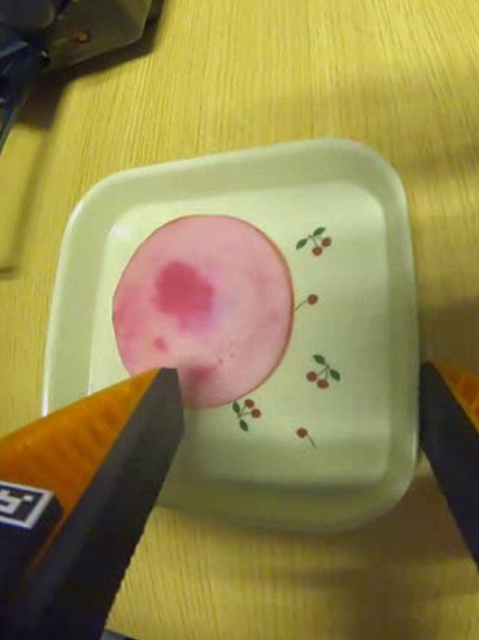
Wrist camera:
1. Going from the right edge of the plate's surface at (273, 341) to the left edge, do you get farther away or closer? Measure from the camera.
farther away
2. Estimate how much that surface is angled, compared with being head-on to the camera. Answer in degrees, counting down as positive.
-4
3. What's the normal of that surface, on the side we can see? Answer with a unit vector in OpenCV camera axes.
x=-0.42, y=-0.12, z=-0.90
